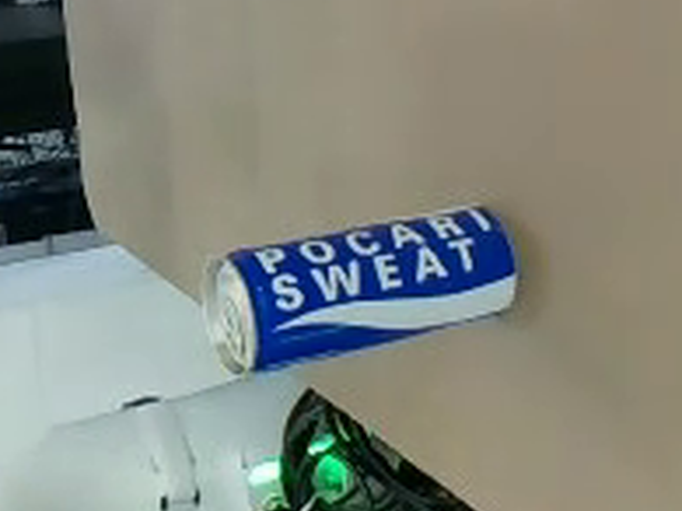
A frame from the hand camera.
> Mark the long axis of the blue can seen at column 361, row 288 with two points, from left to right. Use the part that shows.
column 208, row 325 and column 513, row 251
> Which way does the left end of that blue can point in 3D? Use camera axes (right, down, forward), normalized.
[-0.90, 0.21, -0.39]
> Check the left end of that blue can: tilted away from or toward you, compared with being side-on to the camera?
toward
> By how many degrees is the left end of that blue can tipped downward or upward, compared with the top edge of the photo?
down by 14 deg
